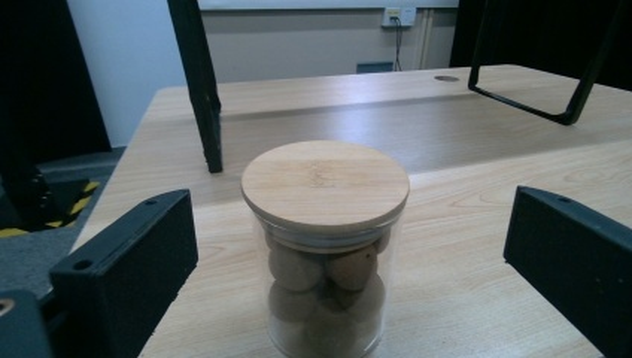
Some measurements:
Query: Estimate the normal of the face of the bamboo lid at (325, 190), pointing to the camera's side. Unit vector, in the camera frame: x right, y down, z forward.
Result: [0.01, -0.86, -0.51]
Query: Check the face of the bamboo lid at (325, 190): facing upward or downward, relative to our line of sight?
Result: up
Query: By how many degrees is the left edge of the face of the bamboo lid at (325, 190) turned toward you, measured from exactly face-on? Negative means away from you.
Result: 3
